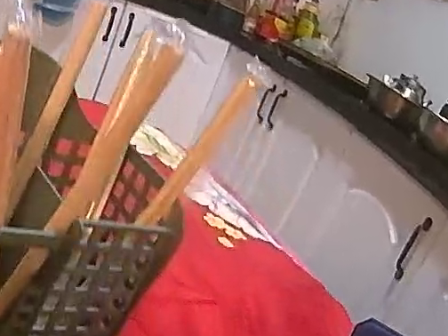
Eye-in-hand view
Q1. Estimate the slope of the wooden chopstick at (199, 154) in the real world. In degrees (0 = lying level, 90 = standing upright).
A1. 76 deg

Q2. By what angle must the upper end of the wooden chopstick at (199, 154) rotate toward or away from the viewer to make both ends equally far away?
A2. turn it away from the viewer by 7 deg

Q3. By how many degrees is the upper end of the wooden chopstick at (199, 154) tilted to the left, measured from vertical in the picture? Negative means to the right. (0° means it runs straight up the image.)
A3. -37

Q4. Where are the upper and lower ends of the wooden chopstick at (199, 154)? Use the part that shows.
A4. (253, 78) and (141, 228)

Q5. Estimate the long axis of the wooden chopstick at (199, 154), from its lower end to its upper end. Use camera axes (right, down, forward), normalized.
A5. [0.63, -0.77, -0.11]

